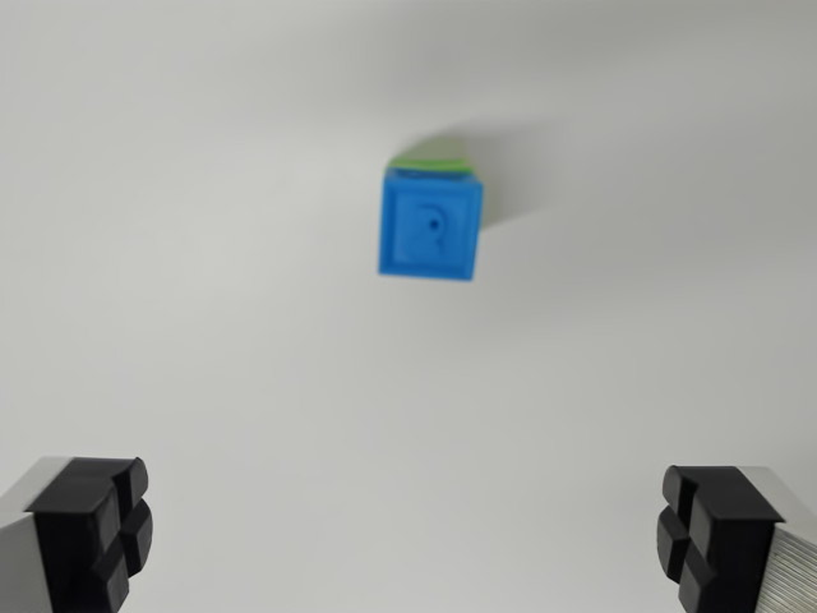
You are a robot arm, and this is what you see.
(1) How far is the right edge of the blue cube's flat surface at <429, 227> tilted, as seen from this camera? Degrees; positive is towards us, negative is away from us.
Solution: -2
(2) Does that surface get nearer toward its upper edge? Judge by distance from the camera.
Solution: Yes.
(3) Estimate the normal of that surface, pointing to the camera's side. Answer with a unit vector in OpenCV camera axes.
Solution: [0.00, 0.28, -0.96]
